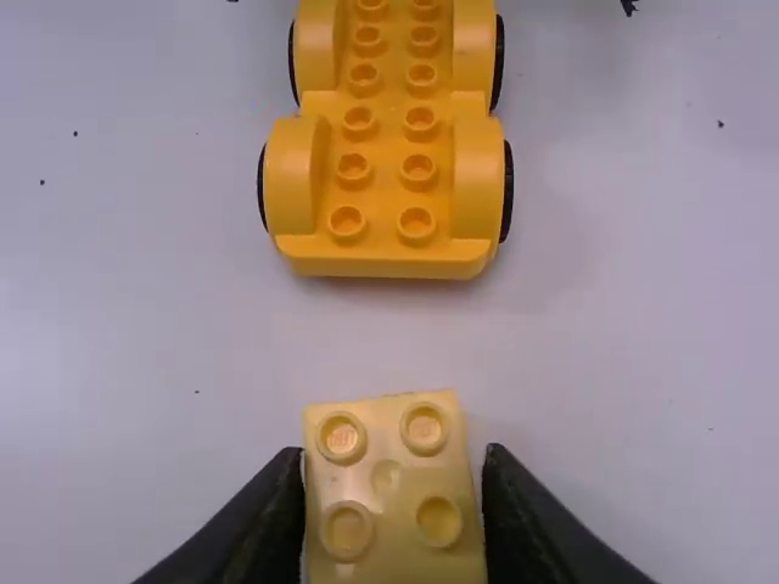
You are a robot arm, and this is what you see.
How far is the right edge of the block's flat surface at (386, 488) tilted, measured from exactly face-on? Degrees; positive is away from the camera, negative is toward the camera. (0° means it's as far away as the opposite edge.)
-1

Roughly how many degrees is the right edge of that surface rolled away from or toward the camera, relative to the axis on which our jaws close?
0°

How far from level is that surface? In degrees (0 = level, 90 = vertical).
4°

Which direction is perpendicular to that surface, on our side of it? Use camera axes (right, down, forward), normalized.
x=-0.02, y=-0.37, z=-0.93

